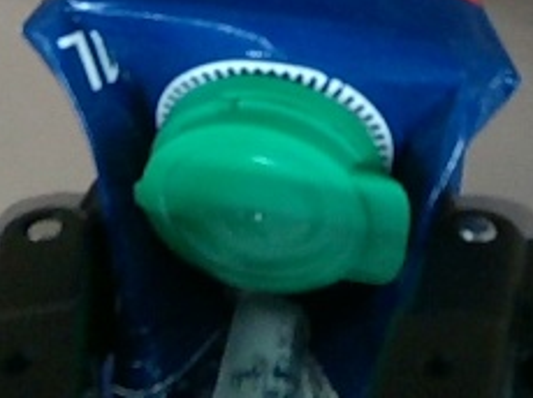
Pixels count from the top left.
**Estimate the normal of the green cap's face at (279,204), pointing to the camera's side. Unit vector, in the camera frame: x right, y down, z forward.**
x=-0.18, y=0.68, z=-0.72

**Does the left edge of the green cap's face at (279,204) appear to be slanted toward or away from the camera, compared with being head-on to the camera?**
away from the camera

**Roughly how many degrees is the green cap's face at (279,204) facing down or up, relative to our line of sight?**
down by 44°

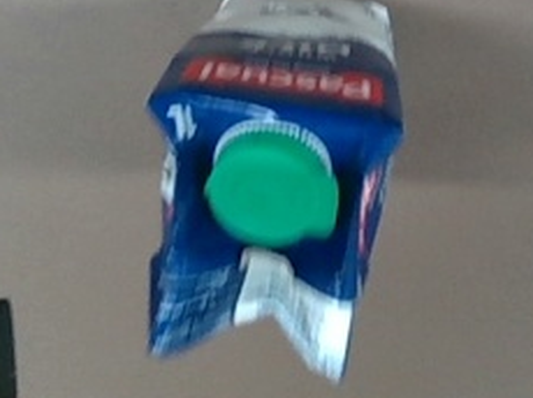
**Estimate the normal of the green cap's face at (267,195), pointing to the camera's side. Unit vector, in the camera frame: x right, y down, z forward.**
x=-0.09, y=0.45, z=-0.89

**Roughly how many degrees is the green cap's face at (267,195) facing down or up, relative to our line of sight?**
down by 27°

